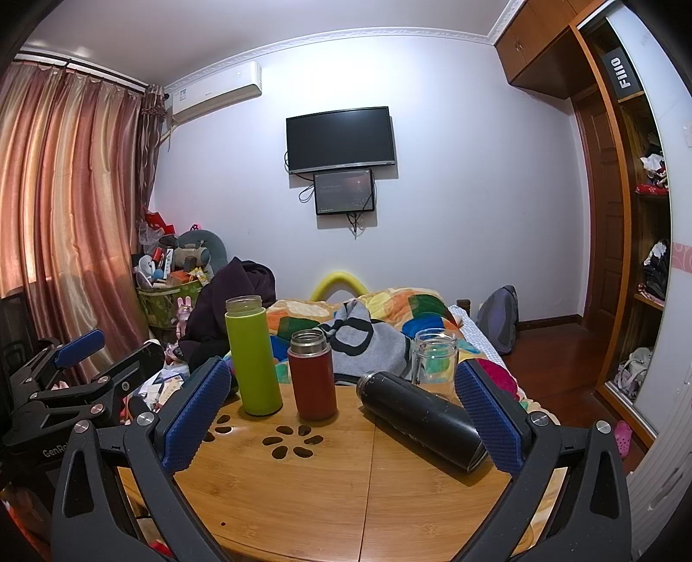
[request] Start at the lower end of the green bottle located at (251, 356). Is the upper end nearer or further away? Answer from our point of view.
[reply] Nearer.
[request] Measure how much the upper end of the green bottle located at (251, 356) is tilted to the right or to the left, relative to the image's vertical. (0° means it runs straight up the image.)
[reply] 13 deg to the left.
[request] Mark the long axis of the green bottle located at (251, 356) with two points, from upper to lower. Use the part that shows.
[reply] (240, 297) and (266, 415)
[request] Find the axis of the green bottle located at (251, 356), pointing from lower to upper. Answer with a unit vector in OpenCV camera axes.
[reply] (-0.10, -0.99, -0.13)
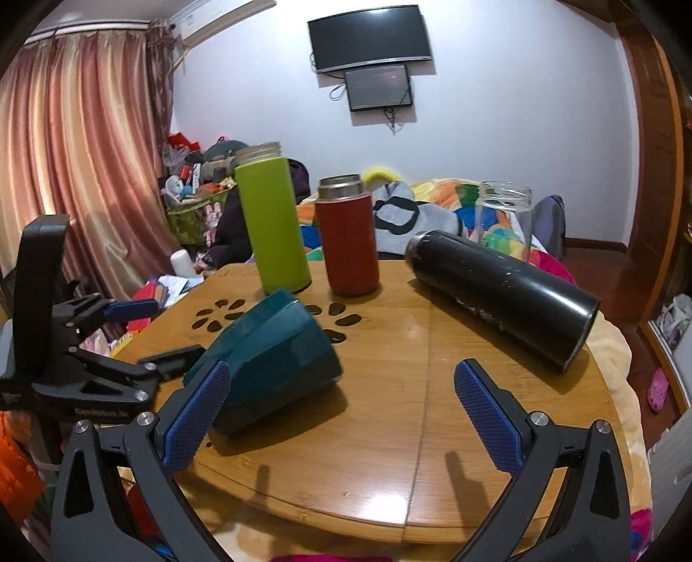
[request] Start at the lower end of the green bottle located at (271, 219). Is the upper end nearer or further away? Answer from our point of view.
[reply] Nearer.
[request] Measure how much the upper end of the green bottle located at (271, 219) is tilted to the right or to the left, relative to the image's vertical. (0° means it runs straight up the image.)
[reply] 11 deg to the left.
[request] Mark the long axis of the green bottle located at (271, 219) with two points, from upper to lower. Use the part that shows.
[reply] (259, 144) and (287, 294)
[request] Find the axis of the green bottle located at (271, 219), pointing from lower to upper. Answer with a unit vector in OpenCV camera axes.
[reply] (-0.11, -0.90, -0.42)
